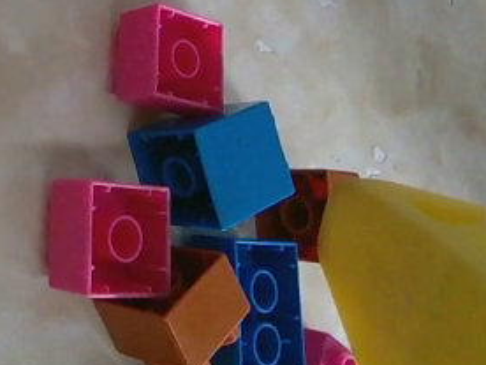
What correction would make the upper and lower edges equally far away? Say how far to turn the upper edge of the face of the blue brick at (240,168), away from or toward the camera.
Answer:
Turn it 3 degrees toward the camera.
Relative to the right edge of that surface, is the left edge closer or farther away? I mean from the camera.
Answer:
Closer.
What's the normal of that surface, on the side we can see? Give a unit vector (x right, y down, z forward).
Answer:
[0.75, -0.03, -0.66]
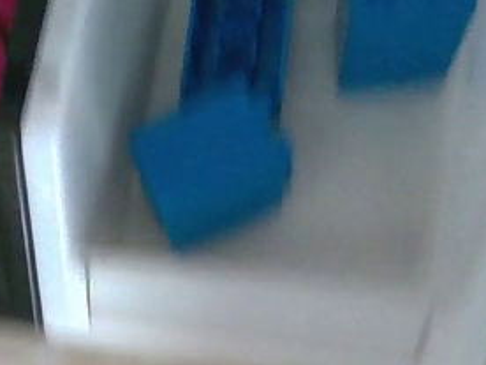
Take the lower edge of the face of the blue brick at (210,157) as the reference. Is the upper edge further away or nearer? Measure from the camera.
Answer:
Further away.
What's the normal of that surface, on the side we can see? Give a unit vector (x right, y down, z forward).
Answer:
[0.00, -0.35, -0.94]
